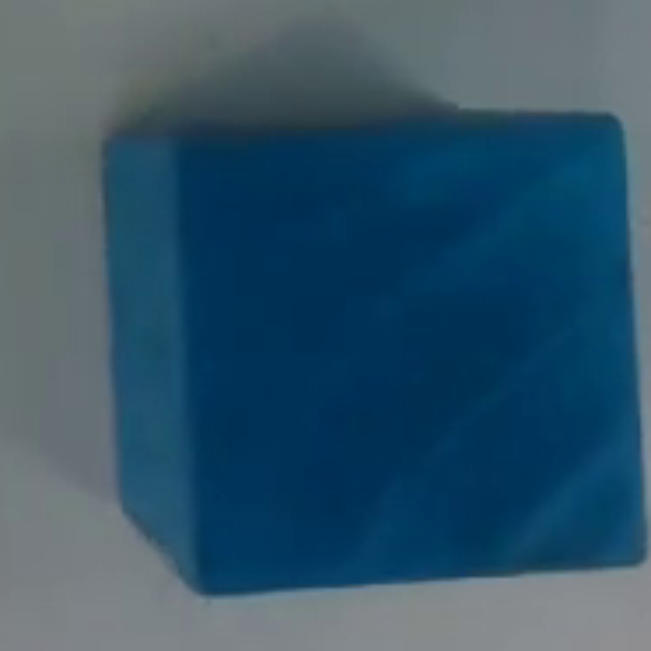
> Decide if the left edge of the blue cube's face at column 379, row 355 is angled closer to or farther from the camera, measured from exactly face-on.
closer to the camera
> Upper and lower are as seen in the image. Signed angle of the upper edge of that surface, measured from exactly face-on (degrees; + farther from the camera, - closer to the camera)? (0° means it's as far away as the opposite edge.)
-5
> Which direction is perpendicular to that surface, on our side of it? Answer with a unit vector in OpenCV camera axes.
(0.22, 0.08, -0.97)
